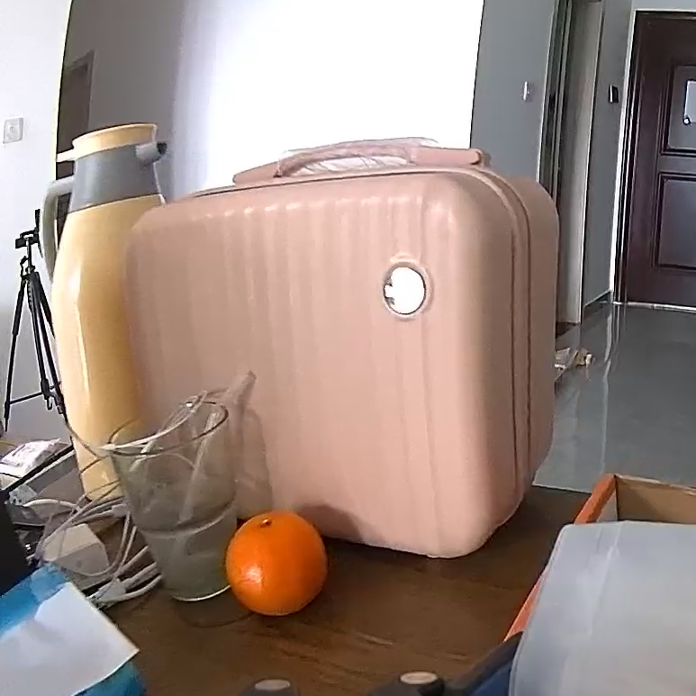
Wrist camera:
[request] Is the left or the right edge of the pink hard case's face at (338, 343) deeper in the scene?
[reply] Left
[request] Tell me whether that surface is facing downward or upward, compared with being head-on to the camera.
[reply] Down
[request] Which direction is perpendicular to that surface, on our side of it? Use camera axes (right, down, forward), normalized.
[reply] [-0.53, 0.28, -0.80]
